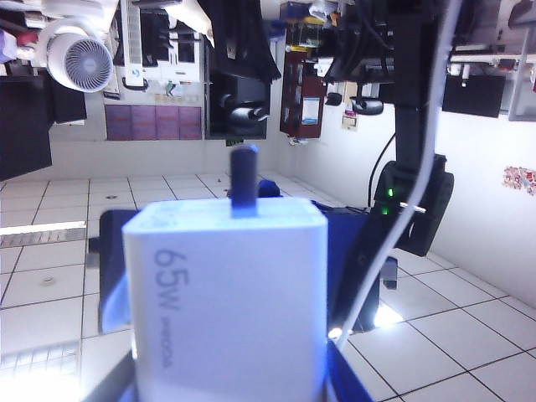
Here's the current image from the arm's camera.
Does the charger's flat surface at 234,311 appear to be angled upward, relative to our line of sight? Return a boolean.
False
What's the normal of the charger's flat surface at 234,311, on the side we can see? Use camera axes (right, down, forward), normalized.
x=0.10, y=0.15, z=-0.98
